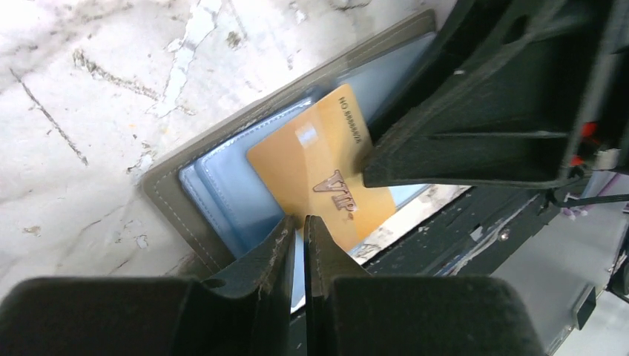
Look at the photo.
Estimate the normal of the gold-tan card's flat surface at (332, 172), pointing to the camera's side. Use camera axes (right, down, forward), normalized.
x=0.48, y=0.32, z=-0.82
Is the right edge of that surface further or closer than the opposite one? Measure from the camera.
further
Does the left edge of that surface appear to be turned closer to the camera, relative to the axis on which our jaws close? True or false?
true
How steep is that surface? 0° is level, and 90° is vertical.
4°
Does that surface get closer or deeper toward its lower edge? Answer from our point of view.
deeper
